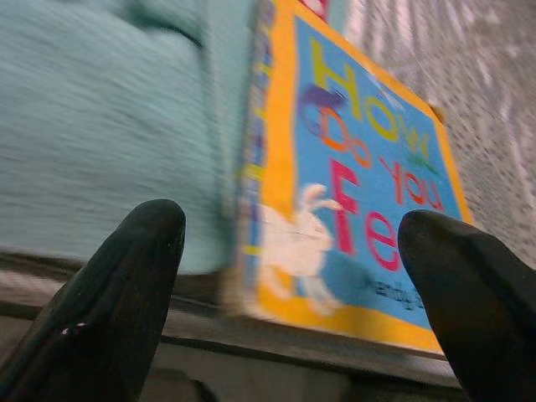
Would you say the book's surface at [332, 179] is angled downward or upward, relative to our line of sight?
Upward
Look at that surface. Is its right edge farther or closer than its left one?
Farther
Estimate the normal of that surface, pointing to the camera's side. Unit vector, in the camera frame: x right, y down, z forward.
(0.57, -0.37, -0.73)
